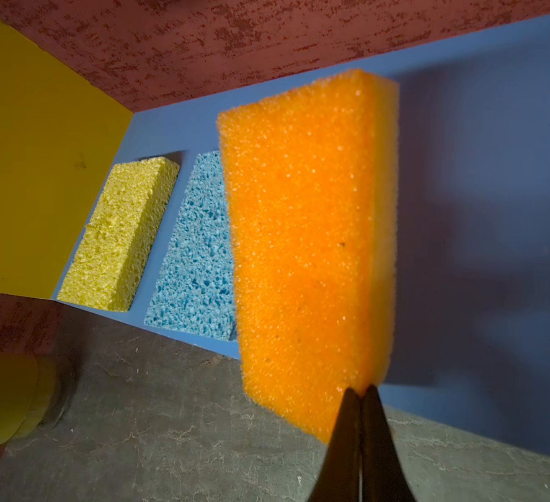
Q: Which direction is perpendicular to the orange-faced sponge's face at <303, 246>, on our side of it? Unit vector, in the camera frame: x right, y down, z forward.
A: x=-0.78, y=0.08, z=-0.62
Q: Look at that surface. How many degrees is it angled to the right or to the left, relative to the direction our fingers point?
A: To the left by 38 deg.
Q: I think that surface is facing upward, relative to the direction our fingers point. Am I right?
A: Yes.
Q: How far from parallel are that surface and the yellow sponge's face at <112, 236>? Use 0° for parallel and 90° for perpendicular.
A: 25 deg.
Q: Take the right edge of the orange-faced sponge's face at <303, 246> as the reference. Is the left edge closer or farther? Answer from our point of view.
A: Farther.
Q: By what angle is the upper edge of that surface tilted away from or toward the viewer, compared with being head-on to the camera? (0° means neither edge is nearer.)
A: Toward the viewer by 6 deg.
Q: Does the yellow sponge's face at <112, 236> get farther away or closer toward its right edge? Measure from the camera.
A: Closer.
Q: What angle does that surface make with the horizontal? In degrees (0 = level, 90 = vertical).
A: 0 deg.
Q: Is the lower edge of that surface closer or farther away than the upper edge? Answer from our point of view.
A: Closer.
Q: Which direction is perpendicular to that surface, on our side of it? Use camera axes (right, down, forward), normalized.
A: x=-0.61, y=-0.30, z=-0.74
